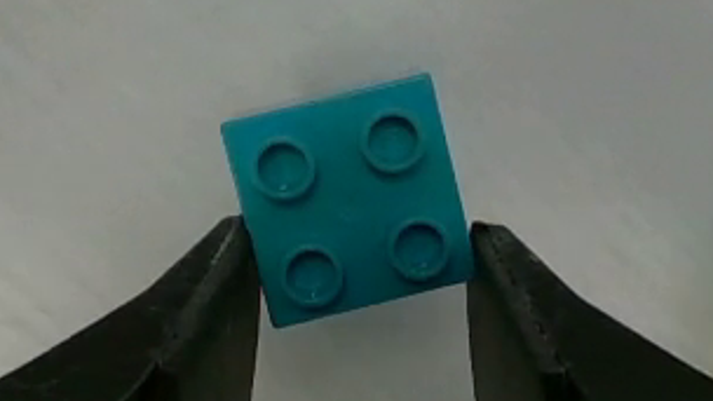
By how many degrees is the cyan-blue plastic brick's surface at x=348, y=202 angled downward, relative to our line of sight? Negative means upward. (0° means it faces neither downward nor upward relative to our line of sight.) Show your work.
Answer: Normal (right, down, forward): [0.03, 0.08, -1.00]
Result: 5
